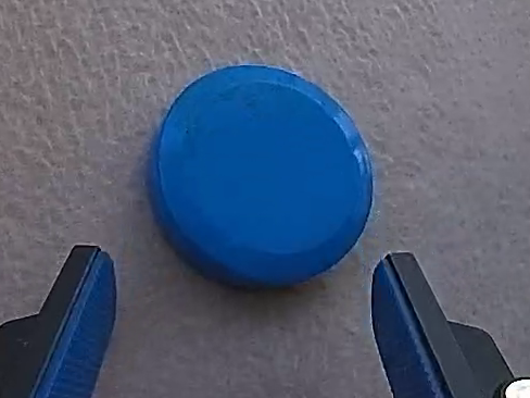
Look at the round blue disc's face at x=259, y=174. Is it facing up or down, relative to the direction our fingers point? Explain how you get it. Normal (right, down, forward): x=0.30, y=-0.25, z=-0.92
Fingers: x=-0.04, y=-0.42, z=0.91
Result: Up
